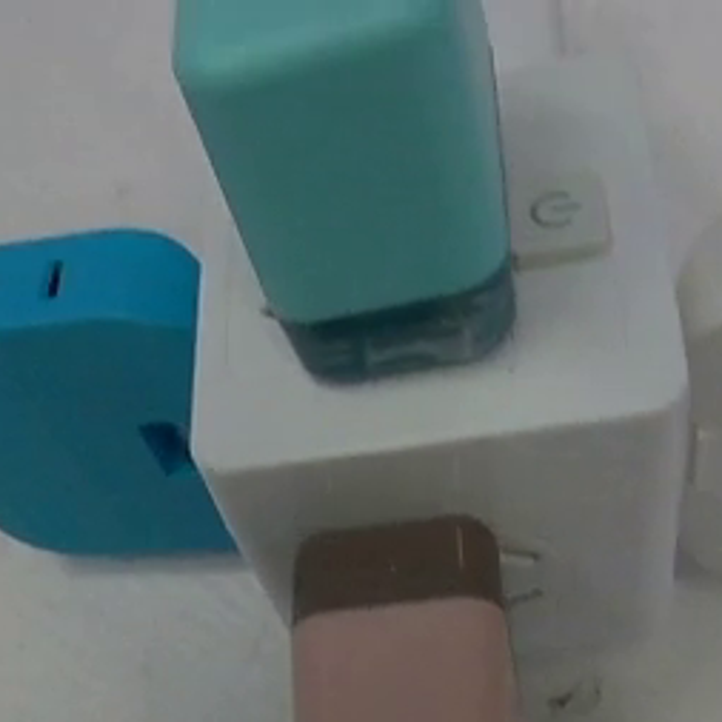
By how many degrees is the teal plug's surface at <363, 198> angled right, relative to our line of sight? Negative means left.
2
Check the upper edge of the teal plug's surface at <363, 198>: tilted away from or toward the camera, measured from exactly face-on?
Toward the camera.
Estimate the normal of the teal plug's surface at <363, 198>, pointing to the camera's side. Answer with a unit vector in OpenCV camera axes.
(0.02, 0.73, -0.68)
